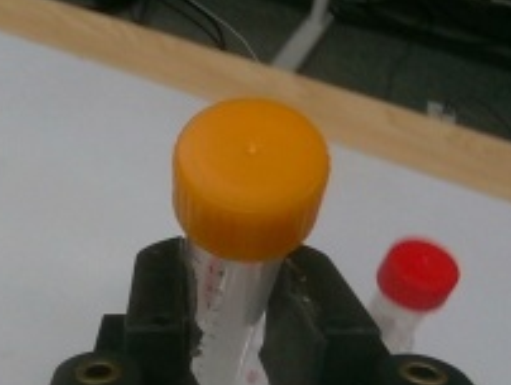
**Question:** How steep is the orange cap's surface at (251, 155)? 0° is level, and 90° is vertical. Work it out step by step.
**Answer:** Normal (right, down, forward): x=0.07, y=-0.55, z=-0.83
Up: x=0.16, y=-0.70, z=-0.69
Result: 13 degrees

